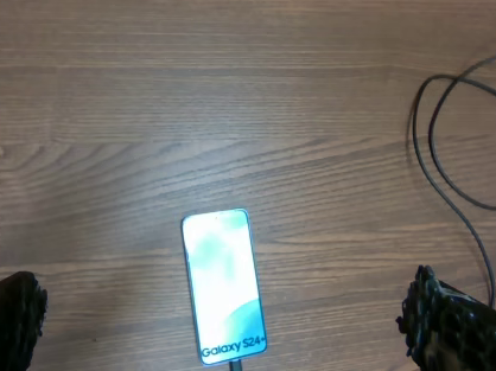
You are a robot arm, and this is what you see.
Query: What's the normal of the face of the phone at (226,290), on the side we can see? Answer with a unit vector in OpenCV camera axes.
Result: (0.27, -0.11, -0.96)
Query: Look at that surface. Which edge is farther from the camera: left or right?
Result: right
